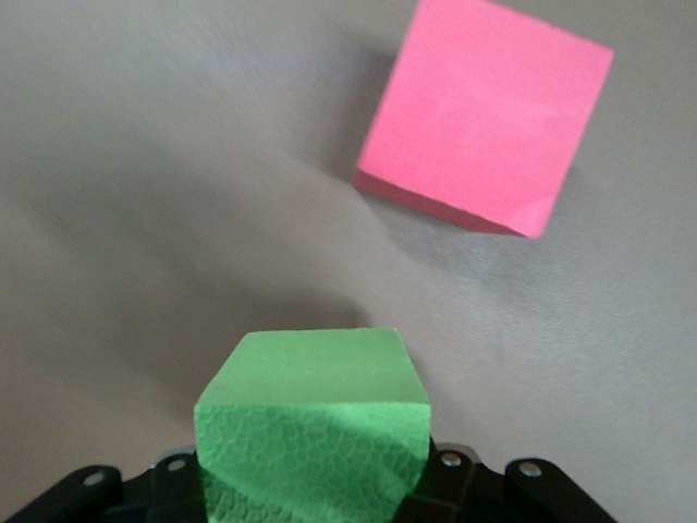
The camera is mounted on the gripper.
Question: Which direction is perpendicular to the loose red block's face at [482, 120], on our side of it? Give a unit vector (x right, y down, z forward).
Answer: [0.00, 0.08, -1.00]

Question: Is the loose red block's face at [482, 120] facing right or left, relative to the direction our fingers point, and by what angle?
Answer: 0 degrees

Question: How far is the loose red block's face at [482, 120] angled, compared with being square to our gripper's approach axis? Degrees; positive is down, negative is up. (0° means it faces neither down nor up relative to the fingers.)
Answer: -2

